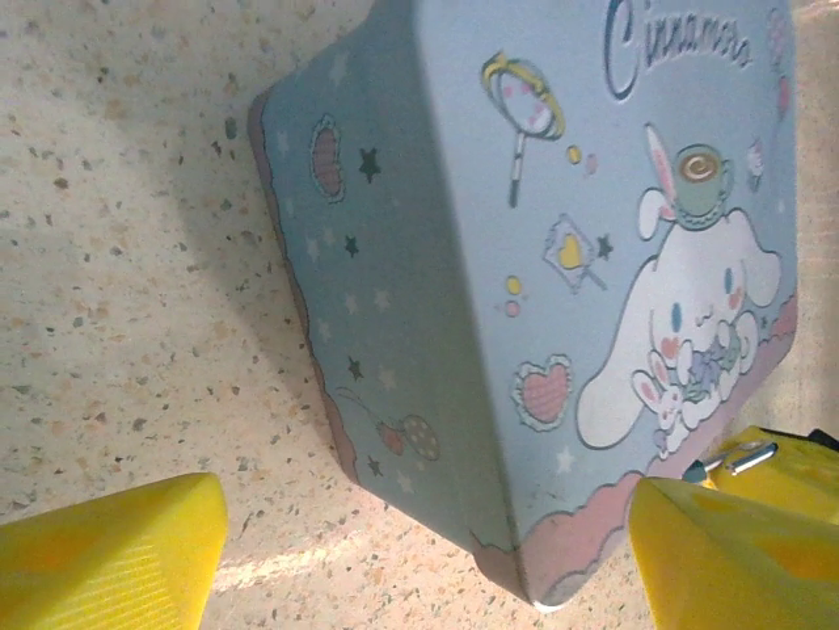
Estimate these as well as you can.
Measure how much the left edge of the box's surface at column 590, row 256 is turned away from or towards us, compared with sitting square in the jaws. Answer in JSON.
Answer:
{"direction": "towards", "degrees": 40}
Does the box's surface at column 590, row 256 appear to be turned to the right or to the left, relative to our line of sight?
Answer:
Right
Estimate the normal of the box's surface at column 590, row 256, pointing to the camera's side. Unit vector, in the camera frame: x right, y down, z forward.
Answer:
x=0.62, y=0.07, z=-0.78
